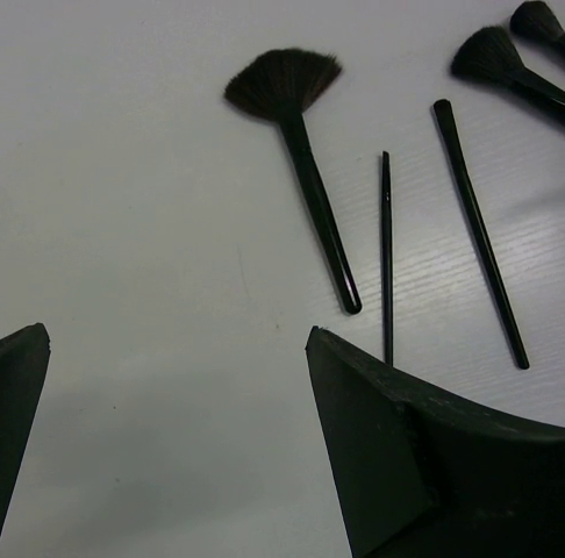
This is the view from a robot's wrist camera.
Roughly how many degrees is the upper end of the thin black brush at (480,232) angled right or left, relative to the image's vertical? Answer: 18 degrees left
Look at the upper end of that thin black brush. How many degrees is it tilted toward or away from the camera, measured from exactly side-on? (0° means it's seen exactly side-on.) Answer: 7 degrees away
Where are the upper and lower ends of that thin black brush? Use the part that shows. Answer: (437,101) and (523,369)
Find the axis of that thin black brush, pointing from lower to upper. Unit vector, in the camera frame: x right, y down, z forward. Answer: [-0.23, -0.97, 0.12]
